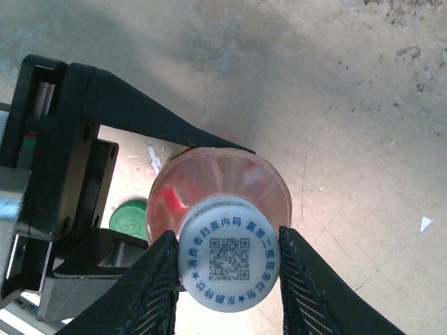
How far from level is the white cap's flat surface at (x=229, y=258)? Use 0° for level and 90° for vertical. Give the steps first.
Normal (right, down, forward): [0.04, 0.09, -0.99]
Up: [0.01, 0.09, -1.00]
Result: 2 degrees.

